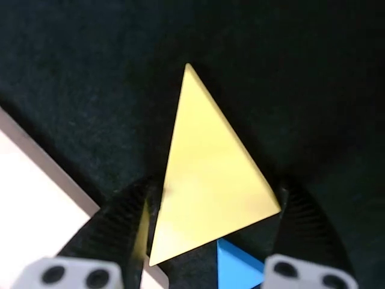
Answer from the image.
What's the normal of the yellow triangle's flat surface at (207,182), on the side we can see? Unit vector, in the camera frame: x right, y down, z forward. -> x=-0.04, y=0.50, z=-0.86
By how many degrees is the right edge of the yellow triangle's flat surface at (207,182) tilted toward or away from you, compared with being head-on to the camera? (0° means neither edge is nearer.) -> 0°
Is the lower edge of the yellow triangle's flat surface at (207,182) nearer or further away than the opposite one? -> further away
